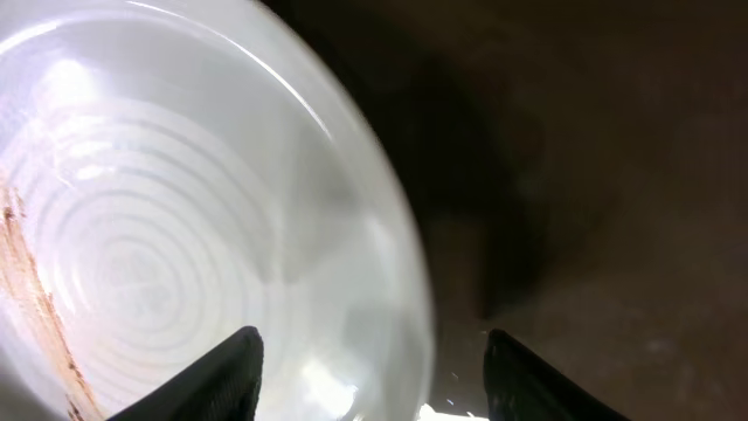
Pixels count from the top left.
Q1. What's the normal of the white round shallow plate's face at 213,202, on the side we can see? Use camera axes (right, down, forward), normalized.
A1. [-0.19, 0.25, -0.95]

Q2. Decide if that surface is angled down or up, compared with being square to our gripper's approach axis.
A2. up

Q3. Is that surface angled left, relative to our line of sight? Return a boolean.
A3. true

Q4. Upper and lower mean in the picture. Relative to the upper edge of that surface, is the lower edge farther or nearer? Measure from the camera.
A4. farther

